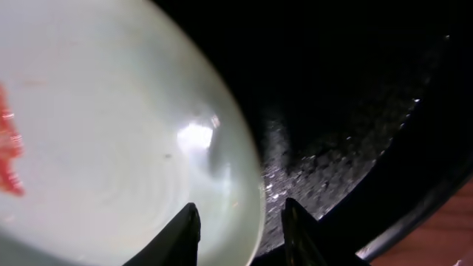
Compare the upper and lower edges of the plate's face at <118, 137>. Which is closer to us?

upper

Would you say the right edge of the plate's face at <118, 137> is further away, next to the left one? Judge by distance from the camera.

no

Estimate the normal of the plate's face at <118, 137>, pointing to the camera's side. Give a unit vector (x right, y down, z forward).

x=-0.11, y=0.39, z=-0.91

